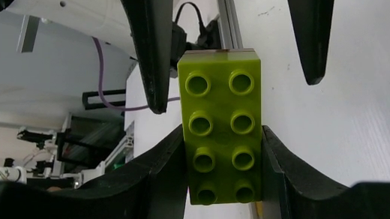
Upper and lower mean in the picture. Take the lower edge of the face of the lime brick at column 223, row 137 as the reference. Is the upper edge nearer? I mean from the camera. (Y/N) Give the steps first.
Normal (right, down, forward): [-0.12, 0.32, -0.94]
Result: Y

